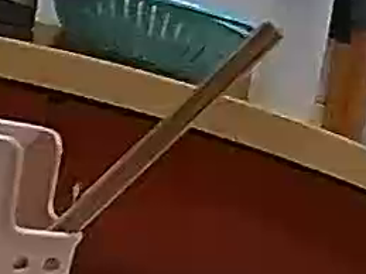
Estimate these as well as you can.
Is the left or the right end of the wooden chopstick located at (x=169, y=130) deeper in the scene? Left
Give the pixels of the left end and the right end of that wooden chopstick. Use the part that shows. (x=59, y=234) and (x=275, y=28)
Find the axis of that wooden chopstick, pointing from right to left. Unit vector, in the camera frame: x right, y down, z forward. [-0.72, 0.67, 0.19]
